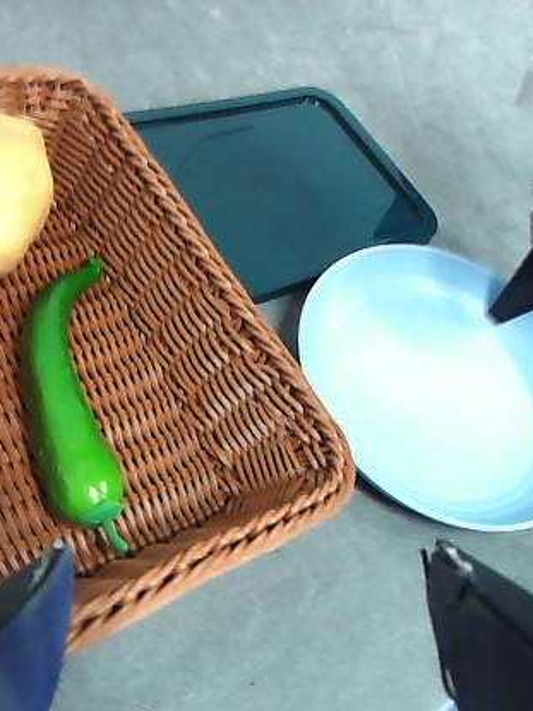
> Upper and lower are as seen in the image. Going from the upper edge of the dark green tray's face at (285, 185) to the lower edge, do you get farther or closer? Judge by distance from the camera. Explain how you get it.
Normal (right, down, forward): (0.38, -0.57, -0.73)
Result: closer
